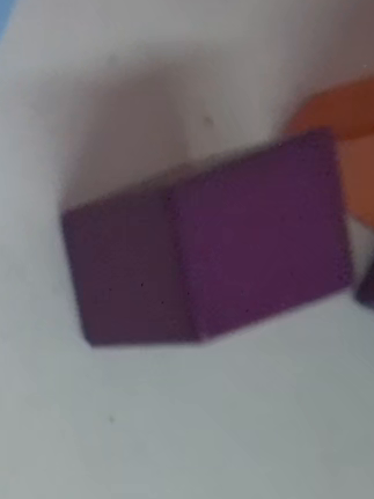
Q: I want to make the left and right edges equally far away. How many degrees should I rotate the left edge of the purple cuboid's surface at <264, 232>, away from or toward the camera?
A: turn it away from the camera by 43 degrees
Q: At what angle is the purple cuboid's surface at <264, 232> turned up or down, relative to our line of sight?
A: up by 4 degrees
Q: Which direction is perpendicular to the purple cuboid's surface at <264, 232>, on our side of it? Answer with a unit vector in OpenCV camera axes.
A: [0.64, -0.05, -0.76]
